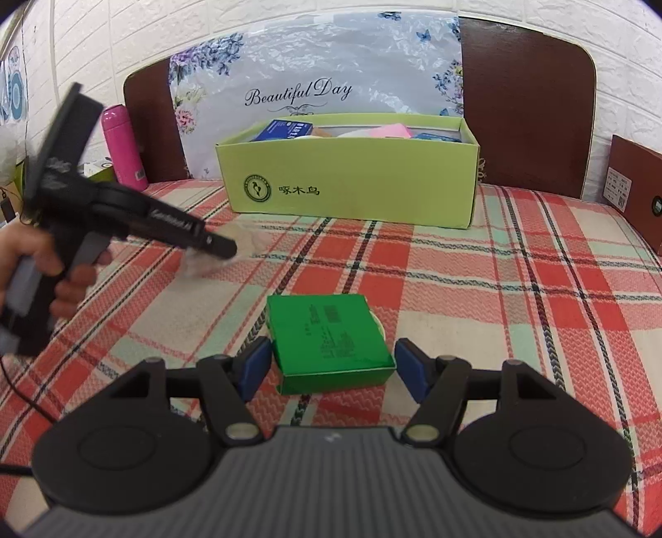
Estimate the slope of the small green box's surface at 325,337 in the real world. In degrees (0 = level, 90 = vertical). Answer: 10 degrees
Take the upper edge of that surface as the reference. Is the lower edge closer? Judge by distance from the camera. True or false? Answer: True
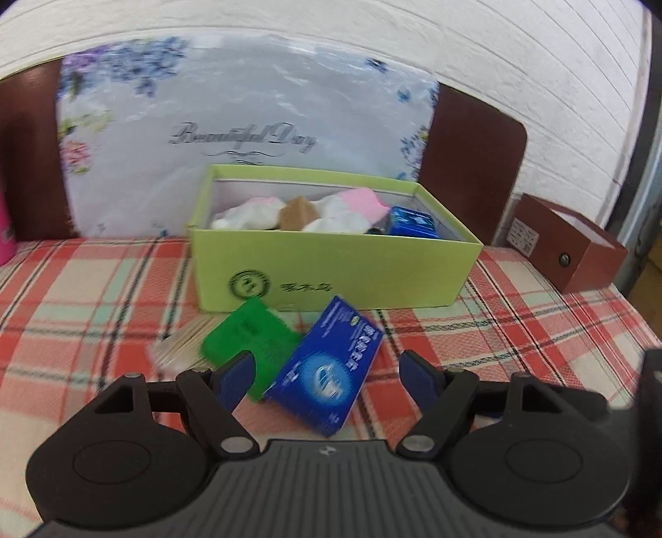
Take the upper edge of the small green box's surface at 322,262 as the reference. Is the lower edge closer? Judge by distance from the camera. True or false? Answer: False
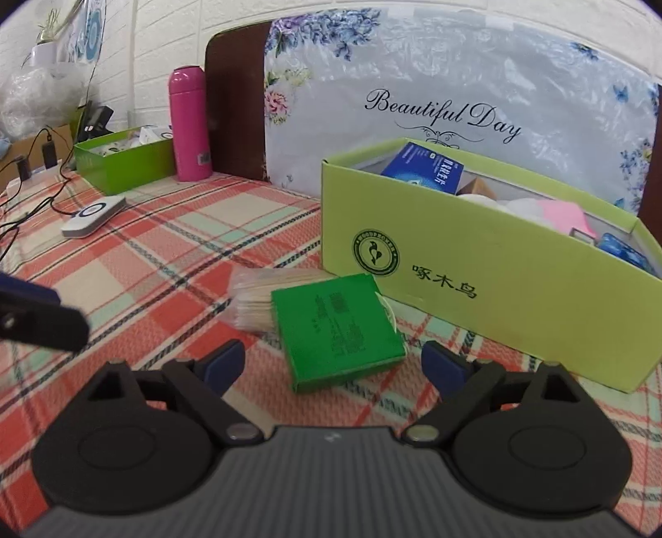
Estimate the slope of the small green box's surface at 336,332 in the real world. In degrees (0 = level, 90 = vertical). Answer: 15 degrees
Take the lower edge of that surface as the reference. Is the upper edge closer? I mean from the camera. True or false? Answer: False
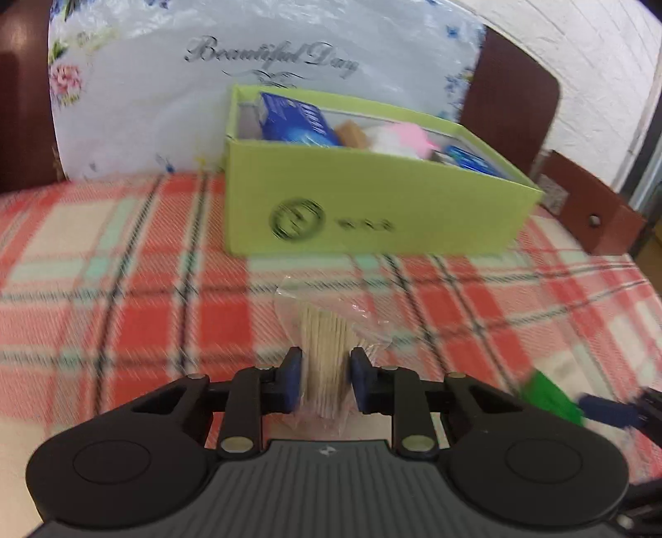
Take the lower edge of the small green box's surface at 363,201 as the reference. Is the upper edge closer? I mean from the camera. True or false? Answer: True
